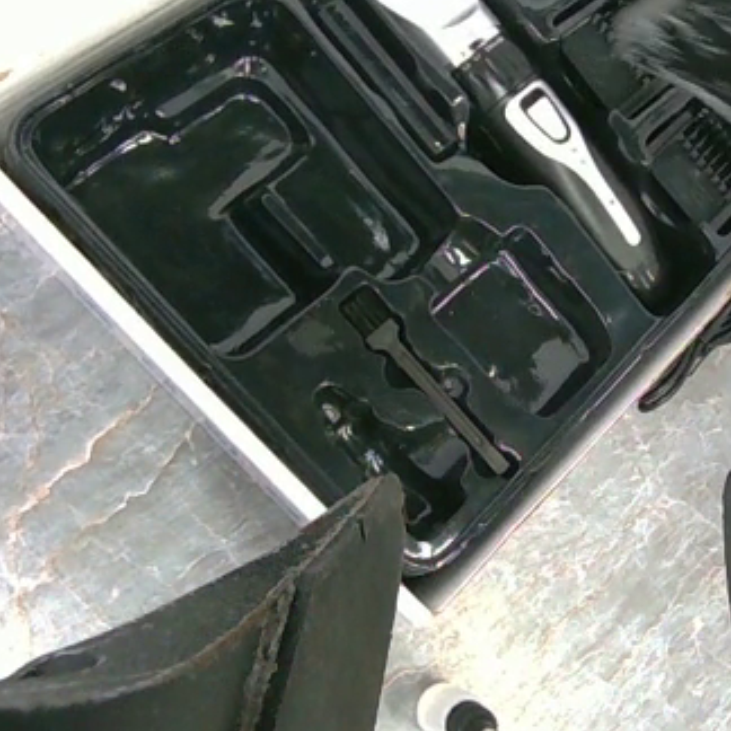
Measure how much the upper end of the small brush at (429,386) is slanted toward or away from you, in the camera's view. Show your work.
Ends: upper (350,297); lower (506,472)
Axis, lower to upper (right, down, forward): x=-0.66, y=-0.75, z=-0.01
Result: Toward me by 4 degrees.

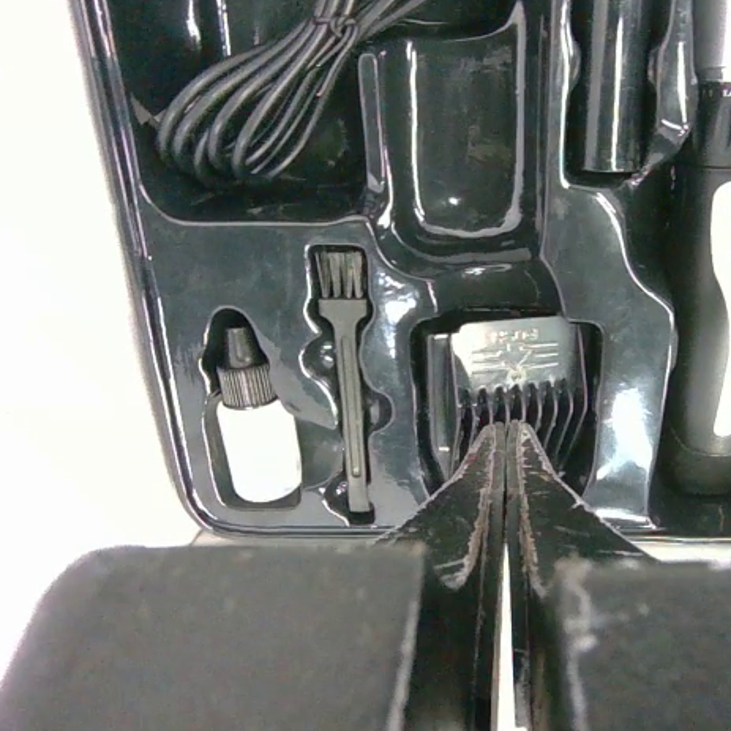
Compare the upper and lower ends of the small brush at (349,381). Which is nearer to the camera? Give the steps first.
Ends: upper (338,249); lower (360,514)
Axis, lower to upper (right, down, forward): x=-0.07, y=-0.94, z=-0.34
Result: The upper end.

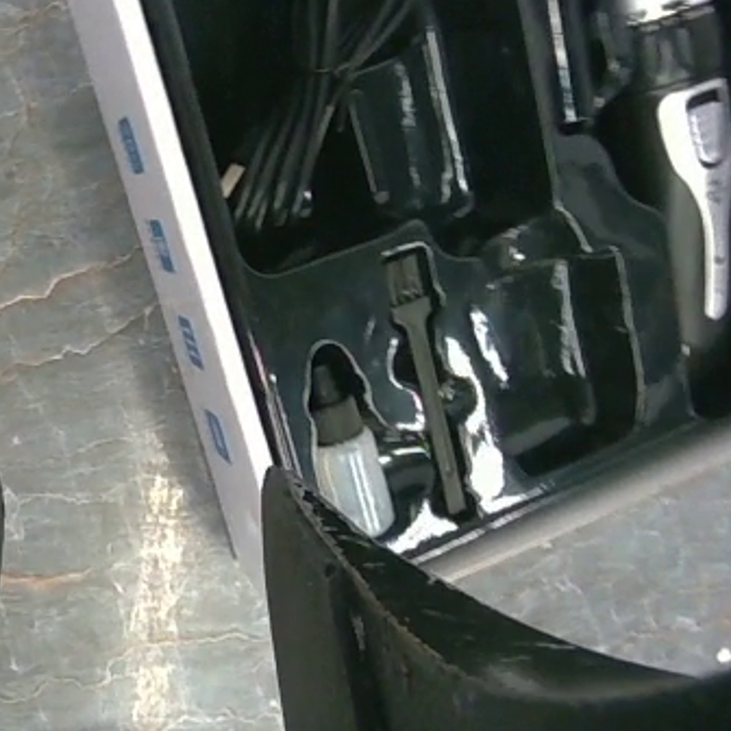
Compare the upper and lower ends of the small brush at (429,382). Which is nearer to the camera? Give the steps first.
Ends: upper (400,252); lower (458,514)
Axis, lower to upper (right, down, forward): x=-0.22, y=-0.94, z=-0.27
Result: The upper end.

